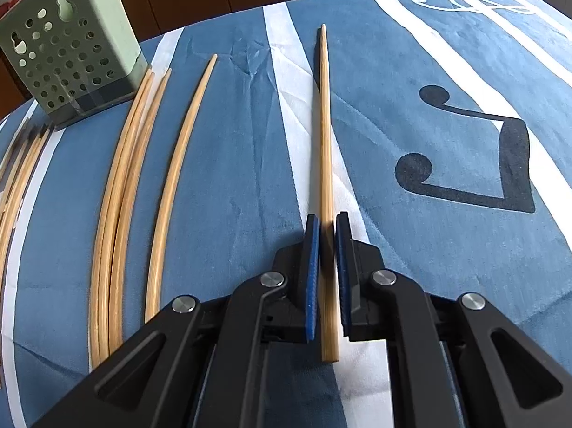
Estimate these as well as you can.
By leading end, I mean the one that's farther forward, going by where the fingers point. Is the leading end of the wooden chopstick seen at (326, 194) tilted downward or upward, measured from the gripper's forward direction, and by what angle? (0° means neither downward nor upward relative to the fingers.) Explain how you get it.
Ends: upper (323, 24); lower (330, 362)
Axis, lower to upper (right, down, forward): [0.06, -0.88, 0.46]
Fingers: [0.13, -0.46, 0.88]
Result: Upward by 35°

